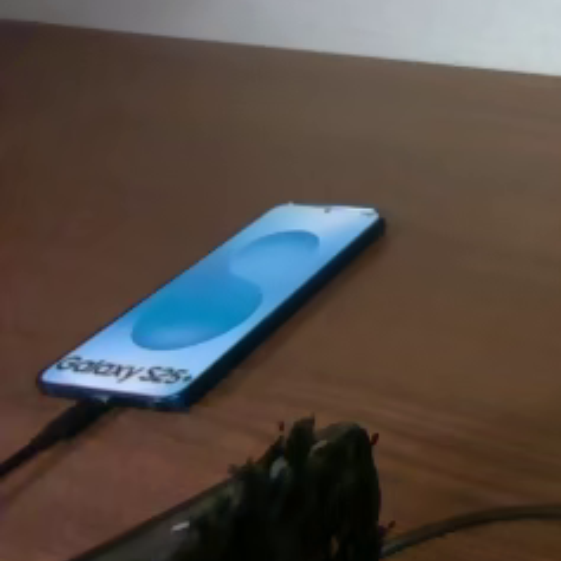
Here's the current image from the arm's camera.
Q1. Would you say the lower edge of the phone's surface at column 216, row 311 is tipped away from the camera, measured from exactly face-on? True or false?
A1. False.

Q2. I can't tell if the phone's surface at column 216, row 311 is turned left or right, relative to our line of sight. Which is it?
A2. Left.

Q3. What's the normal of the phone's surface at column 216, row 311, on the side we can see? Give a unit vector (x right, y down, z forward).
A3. (-0.29, -0.82, -0.49)

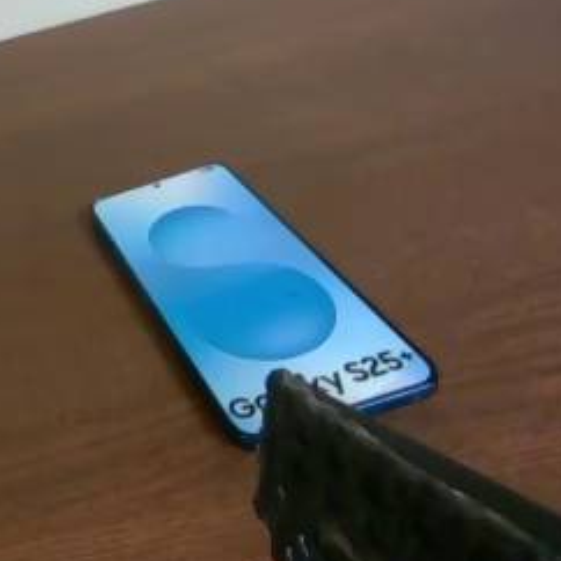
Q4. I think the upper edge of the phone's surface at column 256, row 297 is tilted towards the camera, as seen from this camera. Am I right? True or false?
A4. False.

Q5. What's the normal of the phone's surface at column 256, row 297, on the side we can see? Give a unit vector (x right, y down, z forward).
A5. (-0.01, -0.74, -0.67)

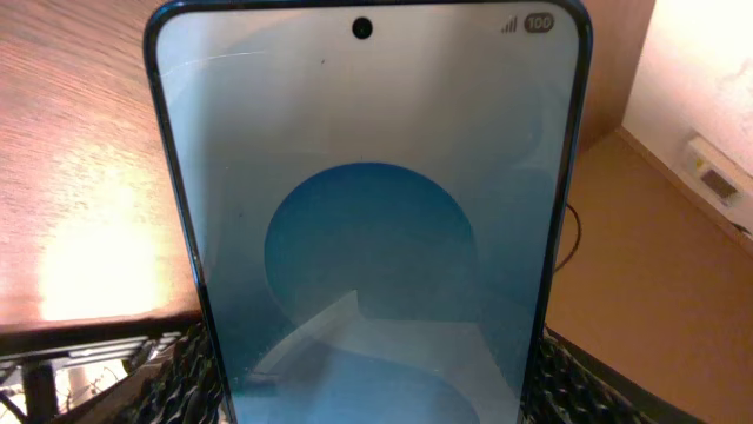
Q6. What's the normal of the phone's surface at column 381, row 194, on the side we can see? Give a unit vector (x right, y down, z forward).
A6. (-0.04, 0.37, -0.93)

